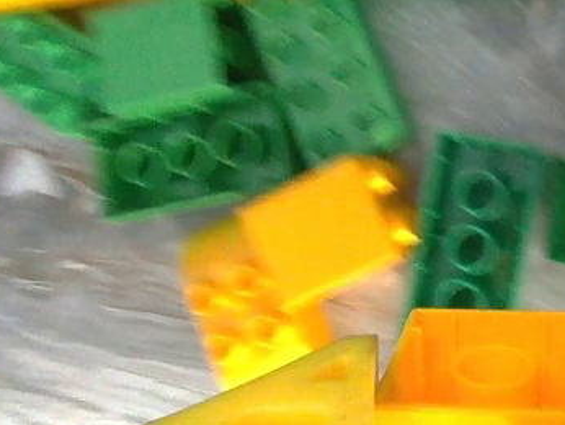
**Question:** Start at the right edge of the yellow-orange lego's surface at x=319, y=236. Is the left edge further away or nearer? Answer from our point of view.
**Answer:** further away

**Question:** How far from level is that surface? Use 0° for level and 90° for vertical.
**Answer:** 0 degrees

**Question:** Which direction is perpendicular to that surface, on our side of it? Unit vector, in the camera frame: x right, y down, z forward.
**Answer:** x=-0.43, y=0.09, z=-0.90

